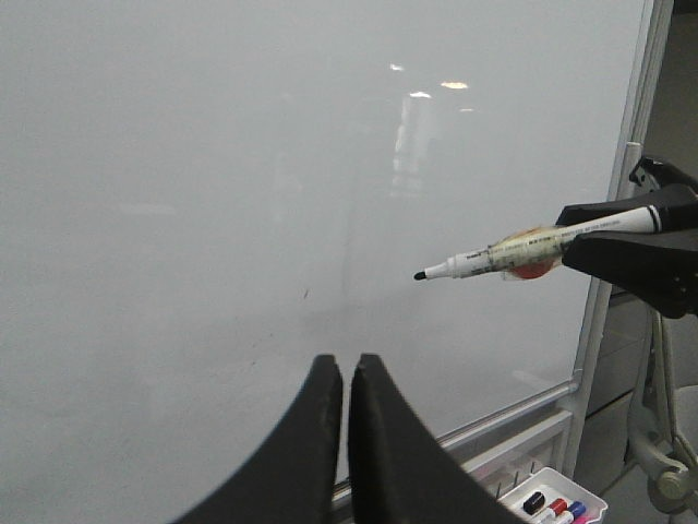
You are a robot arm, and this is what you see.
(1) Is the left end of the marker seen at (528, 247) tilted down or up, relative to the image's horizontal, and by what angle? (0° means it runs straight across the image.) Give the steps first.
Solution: Ends: left (415, 281); right (659, 208)
Result: Down by 17°
